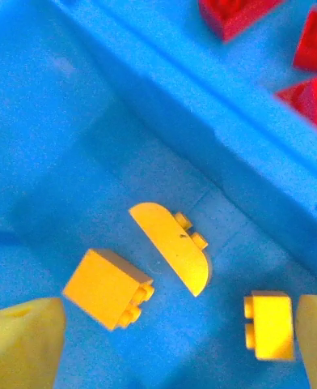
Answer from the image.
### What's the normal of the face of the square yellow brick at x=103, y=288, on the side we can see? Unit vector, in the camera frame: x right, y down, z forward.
(-0.23, -0.18, -0.96)

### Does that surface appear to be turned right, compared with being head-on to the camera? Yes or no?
No

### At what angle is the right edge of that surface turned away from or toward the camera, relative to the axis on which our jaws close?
Toward by 10°

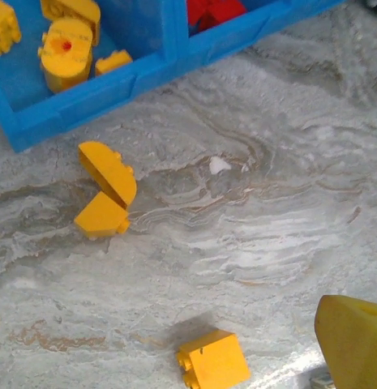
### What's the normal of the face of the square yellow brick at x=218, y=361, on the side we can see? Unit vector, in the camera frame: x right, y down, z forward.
(0.28, -0.28, -0.92)

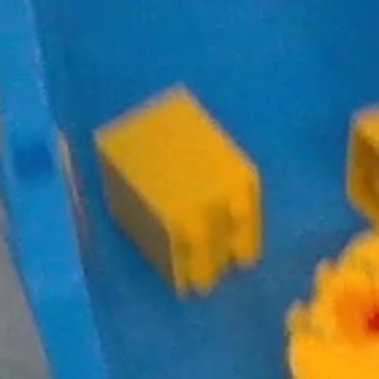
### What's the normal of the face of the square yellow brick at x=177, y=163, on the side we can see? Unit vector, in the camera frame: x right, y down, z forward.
(-0.10, -0.67, -0.74)

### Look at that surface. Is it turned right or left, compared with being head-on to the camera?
Left

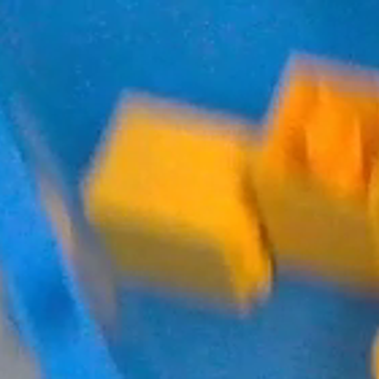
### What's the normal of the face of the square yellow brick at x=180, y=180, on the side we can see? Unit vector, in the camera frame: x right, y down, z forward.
(-0.28, -0.61, -0.74)

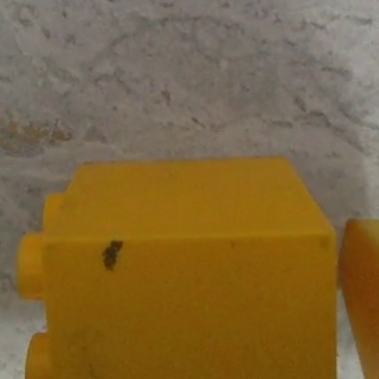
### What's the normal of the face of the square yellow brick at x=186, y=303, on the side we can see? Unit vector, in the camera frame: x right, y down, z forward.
(0.03, 0.35, -0.94)

